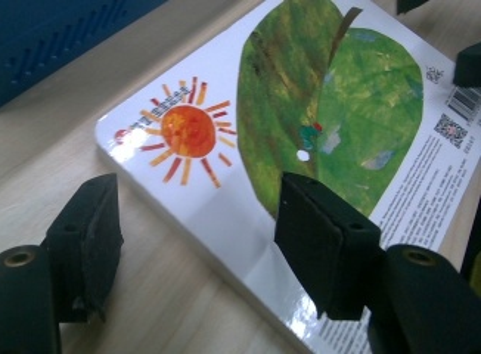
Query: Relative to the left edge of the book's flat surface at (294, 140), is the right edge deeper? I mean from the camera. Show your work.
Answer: Normal (right, down, forward): [0.38, -0.36, -0.85]
Result: Yes
